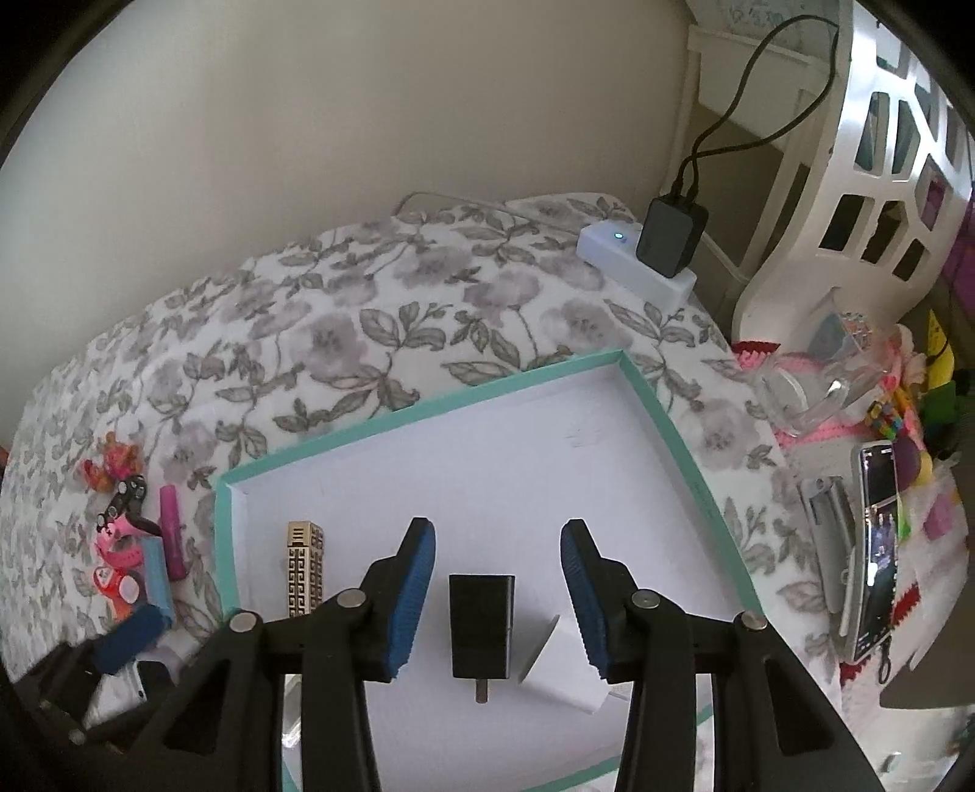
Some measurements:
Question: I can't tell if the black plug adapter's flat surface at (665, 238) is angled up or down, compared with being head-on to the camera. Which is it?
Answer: Down.

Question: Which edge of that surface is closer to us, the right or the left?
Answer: The right edge.

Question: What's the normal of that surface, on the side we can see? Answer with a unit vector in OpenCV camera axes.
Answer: [-0.69, 0.60, -0.41]

